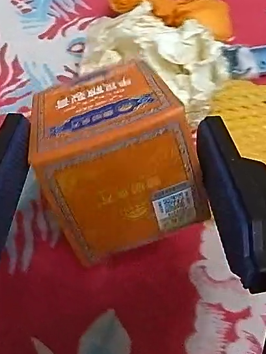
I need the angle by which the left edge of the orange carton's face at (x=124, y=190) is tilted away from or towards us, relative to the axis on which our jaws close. towards us by 8 deg
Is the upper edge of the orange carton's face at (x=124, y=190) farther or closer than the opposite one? closer
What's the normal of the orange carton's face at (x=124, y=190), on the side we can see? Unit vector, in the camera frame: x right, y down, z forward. x=0.18, y=0.44, z=-0.88
